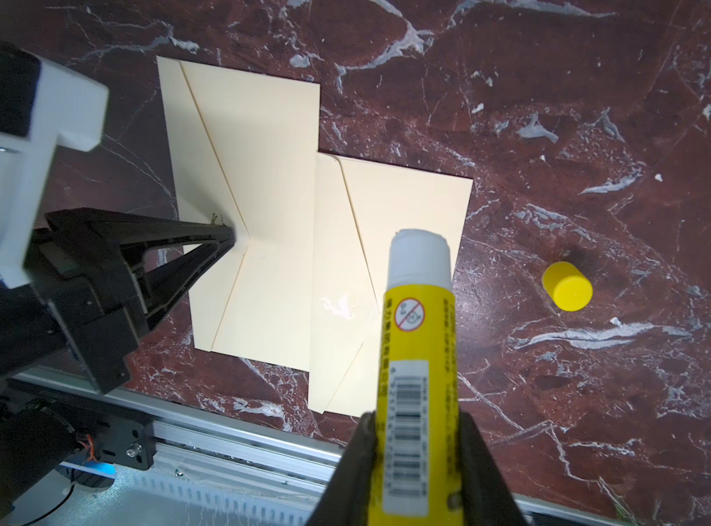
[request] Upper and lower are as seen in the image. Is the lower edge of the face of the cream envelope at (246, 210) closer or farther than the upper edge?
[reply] Farther
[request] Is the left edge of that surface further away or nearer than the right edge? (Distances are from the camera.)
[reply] Further away
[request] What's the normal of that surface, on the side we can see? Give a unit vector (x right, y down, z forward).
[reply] x=-0.28, y=0.36, z=-0.89
